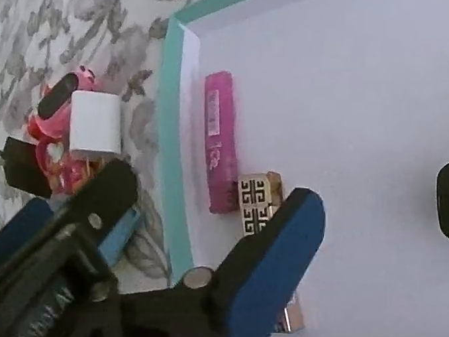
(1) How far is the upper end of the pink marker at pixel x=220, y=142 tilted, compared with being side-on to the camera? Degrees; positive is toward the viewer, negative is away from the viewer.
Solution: -15
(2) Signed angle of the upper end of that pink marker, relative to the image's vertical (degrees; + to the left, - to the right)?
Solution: 2
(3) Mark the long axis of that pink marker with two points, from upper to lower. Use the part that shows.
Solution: x=220, y=71 and x=225, y=213
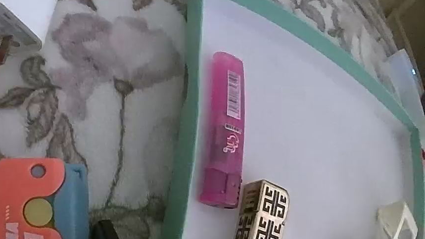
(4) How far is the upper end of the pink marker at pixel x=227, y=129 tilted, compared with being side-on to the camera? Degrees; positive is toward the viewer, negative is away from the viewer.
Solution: -27
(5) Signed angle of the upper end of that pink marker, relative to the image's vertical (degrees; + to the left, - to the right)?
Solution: -4
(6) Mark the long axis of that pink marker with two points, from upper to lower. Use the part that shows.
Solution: x=228, y=52 and x=218, y=206
